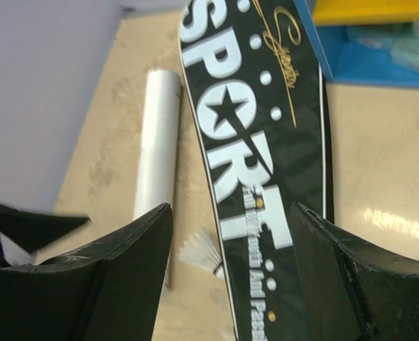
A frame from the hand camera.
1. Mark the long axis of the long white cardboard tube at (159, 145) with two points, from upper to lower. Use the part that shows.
(164, 69) and (154, 219)
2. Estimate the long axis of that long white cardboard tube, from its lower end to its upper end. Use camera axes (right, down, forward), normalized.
(0.02, -0.96, 0.27)
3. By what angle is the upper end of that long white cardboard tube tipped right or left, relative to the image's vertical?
4 deg right.
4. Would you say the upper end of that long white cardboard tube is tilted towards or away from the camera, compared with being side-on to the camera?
Away from the camera.
